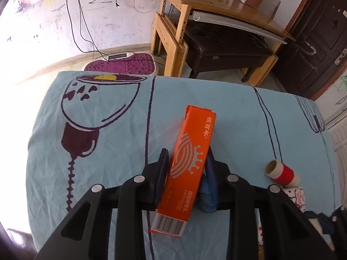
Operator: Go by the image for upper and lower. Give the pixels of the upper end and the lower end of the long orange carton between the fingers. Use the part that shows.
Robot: (201, 107) and (166, 236)
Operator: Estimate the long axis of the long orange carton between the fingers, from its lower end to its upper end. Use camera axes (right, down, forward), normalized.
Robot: (0.28, -0.88, 0.39)
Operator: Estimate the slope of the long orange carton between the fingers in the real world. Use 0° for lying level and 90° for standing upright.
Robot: 3 deg
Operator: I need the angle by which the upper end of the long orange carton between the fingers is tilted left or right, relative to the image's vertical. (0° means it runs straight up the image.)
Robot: Right by 15 deg
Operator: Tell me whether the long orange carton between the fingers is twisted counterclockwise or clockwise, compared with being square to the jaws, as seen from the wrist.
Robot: Clockwise
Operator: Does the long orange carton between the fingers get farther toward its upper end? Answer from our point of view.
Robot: Yep
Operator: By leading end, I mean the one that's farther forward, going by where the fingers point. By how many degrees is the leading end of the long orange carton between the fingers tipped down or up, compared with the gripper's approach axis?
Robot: Up by 45 deg
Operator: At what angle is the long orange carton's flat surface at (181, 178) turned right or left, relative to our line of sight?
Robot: Right by 3 deg
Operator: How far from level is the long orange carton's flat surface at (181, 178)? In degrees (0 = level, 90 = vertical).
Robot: 9 deg
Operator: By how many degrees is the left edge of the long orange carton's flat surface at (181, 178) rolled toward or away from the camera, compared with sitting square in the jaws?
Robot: Toward the camera by 4 deg
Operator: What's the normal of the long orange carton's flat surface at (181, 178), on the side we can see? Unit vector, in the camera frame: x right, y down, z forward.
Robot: (0.01, -0.41, -0.91)
